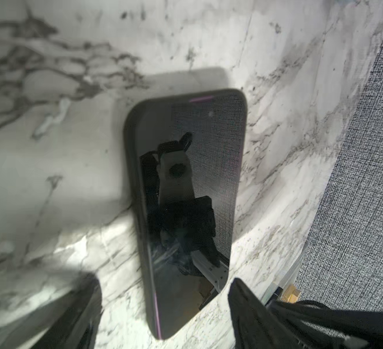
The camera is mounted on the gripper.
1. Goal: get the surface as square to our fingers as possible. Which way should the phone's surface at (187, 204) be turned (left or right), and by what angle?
Turn it 35° left
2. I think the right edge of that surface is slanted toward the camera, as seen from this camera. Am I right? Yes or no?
No
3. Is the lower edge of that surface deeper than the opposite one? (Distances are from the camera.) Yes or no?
Yes
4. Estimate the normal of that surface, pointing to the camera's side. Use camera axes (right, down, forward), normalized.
[0.68, 0.29, -0.67]
